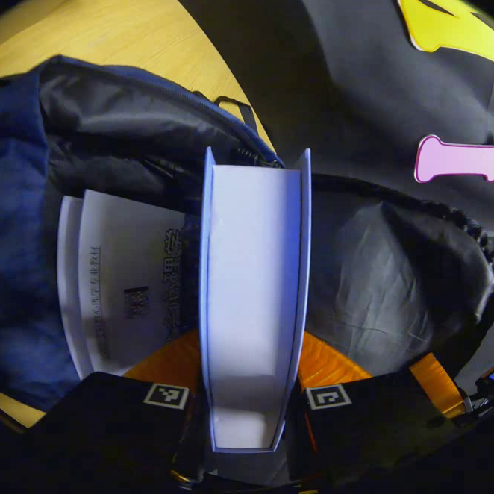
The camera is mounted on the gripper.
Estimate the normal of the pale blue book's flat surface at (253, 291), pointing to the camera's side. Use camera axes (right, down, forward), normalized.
x=-0.02, y=0.01, z=-1.00
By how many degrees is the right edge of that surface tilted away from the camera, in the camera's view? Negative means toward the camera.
0
